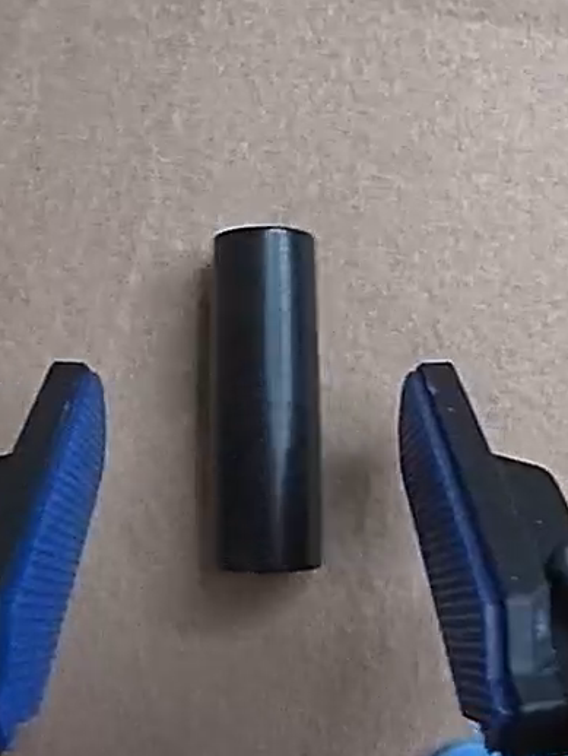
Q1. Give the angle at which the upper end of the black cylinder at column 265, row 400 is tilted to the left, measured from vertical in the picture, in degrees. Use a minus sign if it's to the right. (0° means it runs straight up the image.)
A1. 2

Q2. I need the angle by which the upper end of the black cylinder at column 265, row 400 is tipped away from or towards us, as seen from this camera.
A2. away by 3 deg

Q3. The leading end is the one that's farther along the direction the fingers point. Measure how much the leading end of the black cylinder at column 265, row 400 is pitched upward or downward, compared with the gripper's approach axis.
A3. up by 56 deg

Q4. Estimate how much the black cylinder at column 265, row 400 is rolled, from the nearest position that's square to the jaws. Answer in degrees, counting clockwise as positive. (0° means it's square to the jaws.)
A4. -2

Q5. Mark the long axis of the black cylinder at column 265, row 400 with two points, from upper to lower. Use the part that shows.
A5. column 258, row 227 and column 271, row 572

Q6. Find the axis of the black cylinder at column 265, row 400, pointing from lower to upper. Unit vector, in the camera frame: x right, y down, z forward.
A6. [-0.04, -1.00, 0.08]

